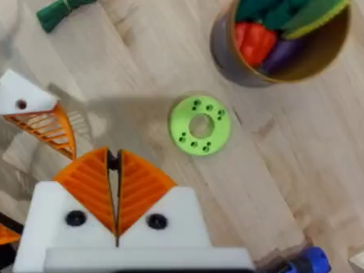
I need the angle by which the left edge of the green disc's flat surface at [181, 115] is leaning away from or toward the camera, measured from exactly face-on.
toward the camera by 15 degrees
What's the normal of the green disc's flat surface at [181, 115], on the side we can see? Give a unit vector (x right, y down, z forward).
[0.26, 0.11, -0.96]
